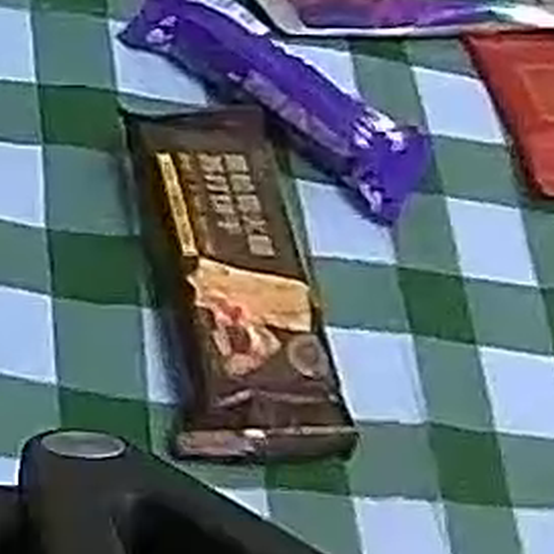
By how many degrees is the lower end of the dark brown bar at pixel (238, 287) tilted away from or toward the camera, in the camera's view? toward by 34°
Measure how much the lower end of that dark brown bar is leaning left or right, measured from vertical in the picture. right by 10°
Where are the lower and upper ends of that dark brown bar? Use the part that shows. (267, 481) and (199, 94)
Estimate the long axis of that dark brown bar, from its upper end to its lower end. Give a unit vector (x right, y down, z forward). (0.19, 0.81, -0.56)
